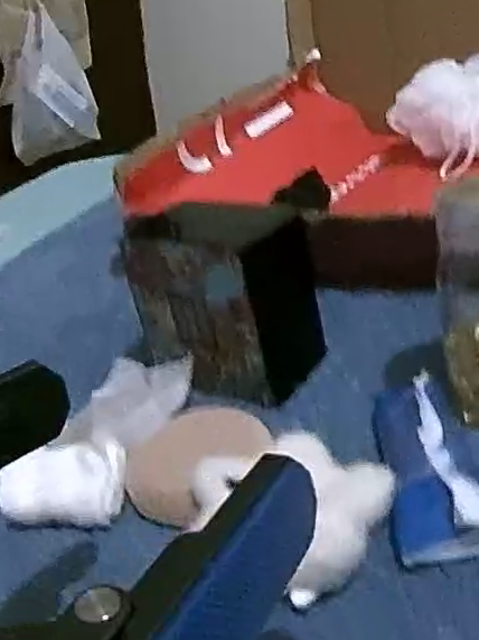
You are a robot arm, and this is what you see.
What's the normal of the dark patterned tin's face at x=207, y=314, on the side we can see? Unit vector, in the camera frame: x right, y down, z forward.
(-0.60, 0.46, -0.66)
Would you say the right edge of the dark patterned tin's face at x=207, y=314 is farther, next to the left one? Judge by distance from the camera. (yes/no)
no
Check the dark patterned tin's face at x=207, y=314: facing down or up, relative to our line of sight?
down
